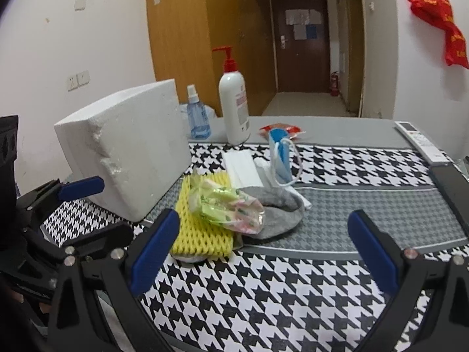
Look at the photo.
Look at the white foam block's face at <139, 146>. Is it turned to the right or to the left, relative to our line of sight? right
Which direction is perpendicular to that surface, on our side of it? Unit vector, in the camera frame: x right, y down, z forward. [0.92, 0.09, -0.38]
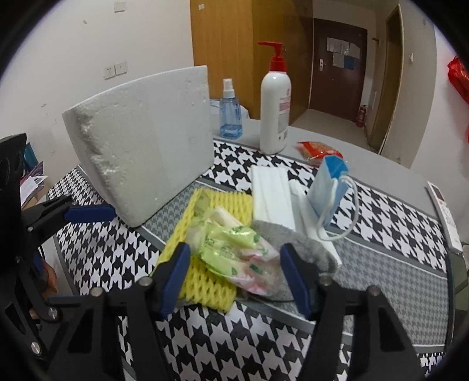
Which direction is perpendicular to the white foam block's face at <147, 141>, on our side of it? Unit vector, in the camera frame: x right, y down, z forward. [0.84, 0.34, -0.43]
